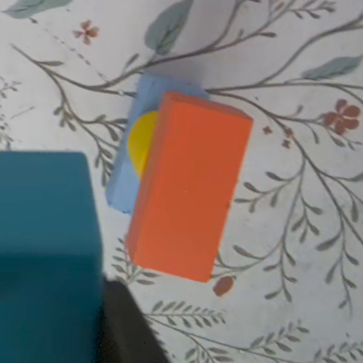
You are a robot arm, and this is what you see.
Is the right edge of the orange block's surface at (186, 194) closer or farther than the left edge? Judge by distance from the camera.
farther

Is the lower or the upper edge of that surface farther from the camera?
lower

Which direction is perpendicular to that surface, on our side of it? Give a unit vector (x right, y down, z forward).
(0.24, 0.35, -0.90)

